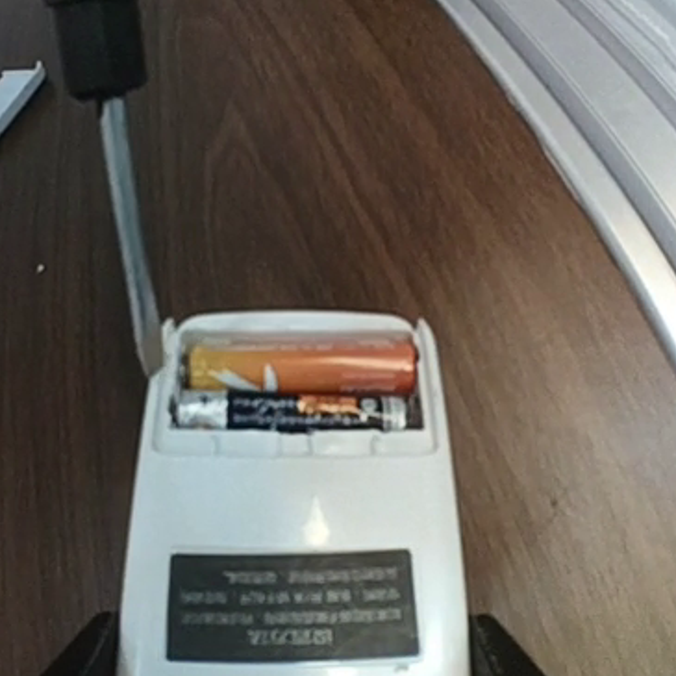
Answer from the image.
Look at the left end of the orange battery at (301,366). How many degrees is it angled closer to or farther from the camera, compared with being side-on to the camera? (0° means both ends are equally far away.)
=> 3° farther
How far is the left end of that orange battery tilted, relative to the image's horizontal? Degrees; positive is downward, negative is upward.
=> 0
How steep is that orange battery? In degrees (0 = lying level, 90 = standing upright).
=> 10°
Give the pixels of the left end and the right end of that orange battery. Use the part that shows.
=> (188,365) and (415,365)
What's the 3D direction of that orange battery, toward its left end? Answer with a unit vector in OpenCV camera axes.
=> x=-1.00, y=0.00, z=-0.01
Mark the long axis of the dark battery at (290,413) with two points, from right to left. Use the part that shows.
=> (406,413) and (174,410)
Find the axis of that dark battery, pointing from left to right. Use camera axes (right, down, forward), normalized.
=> x=1.00, y=0.01, z=0.05
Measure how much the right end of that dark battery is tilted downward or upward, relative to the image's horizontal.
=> 1° down
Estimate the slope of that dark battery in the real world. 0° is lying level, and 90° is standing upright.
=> 13°
